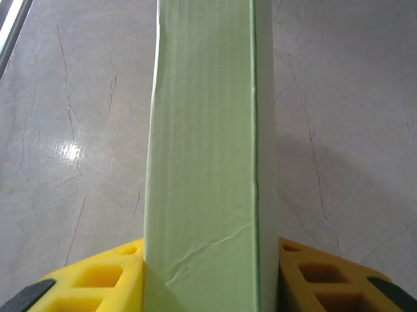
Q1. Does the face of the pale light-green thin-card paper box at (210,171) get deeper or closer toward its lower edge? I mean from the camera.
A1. Closer.

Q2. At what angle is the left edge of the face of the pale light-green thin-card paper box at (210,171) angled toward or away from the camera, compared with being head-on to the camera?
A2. 5° away.

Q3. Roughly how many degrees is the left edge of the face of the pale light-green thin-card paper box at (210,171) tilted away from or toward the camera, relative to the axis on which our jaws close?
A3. 5° away.

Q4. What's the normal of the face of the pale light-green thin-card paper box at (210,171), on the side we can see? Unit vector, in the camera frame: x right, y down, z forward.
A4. x=-0.09, y=-0.22, z=-0.97

